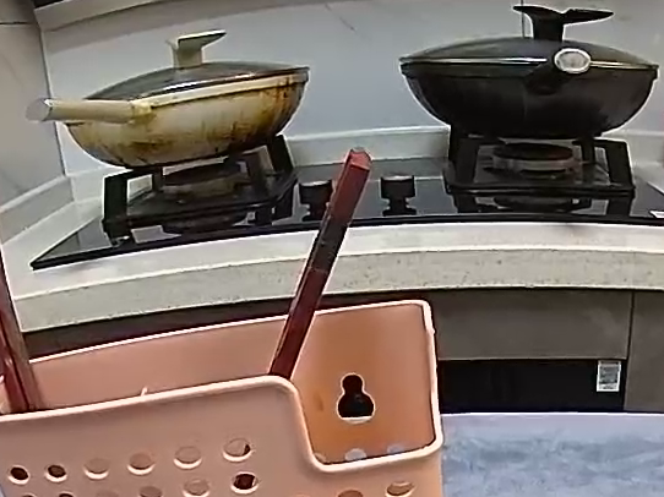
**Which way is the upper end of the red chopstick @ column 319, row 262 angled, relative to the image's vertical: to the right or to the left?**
To the right

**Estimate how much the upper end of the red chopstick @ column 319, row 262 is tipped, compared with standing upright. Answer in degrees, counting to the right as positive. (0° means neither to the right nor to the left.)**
26

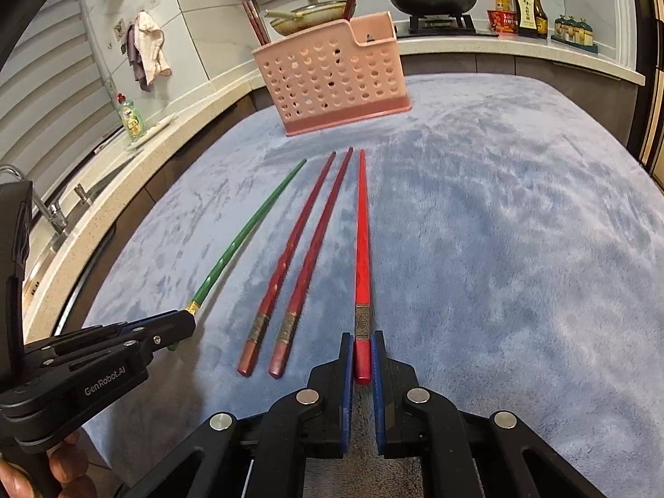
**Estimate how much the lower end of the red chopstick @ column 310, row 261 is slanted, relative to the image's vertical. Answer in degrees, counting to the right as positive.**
-19

